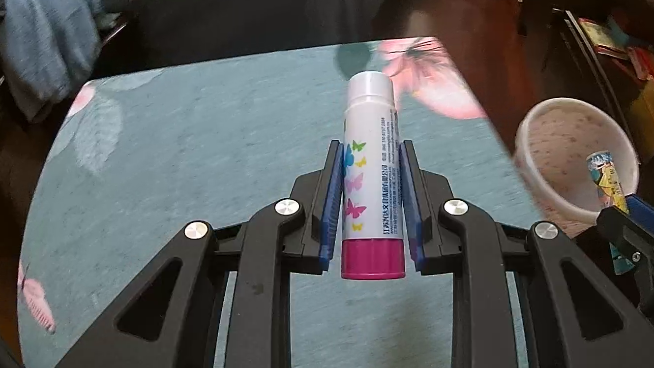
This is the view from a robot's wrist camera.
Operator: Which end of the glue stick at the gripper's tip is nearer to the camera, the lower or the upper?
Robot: Lower
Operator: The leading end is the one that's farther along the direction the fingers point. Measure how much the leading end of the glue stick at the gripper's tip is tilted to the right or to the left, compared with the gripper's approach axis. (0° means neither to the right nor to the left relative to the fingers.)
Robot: 0 degrees
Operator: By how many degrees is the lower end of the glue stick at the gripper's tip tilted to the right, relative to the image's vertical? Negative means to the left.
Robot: 0
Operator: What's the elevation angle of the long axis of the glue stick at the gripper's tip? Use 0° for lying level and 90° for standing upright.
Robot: 13 degrees
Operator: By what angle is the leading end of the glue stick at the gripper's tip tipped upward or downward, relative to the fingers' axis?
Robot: Up by 37 degrees
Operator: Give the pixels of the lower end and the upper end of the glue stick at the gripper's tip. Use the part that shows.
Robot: (373, 280) and (372, 70)
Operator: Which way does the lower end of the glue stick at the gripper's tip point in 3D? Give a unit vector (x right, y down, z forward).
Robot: x=-0.06, y=0.96, z=-0.28
